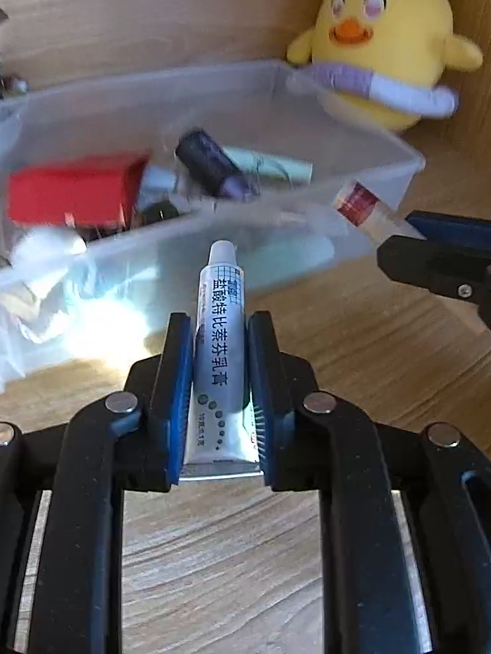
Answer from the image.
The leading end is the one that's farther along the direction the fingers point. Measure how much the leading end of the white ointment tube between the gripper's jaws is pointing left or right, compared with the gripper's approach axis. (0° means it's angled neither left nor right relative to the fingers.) 0 degrees
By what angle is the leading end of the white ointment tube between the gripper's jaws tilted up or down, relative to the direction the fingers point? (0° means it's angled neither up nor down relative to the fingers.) up by 28 degrees
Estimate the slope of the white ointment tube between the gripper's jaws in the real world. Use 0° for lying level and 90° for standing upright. 2 degrees
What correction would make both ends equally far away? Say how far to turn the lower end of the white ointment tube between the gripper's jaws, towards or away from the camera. turn it away from the camera by 29 degrees
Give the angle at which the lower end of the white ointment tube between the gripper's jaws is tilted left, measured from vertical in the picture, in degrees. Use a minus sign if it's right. 0
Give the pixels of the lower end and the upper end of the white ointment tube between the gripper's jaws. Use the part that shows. (x=219, y=478) and (x=220, y=240)
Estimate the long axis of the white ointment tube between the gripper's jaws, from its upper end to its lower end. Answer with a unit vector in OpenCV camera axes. (0.04, 0.85, -0.52)
